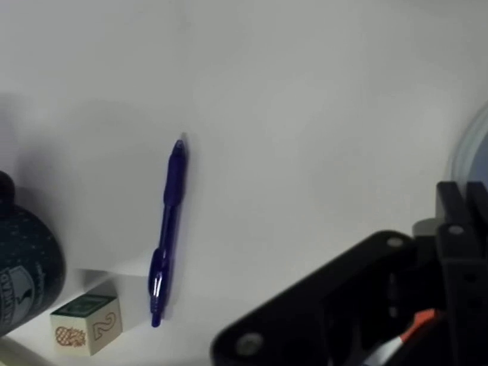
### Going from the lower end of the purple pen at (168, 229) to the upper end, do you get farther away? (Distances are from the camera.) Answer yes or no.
no

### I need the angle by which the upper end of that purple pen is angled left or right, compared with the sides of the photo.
right by 8°

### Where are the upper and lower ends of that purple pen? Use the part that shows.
(181, 139) and (153, 326)

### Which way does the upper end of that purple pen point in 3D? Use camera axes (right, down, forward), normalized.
(0.16, -0.93, -0.34)

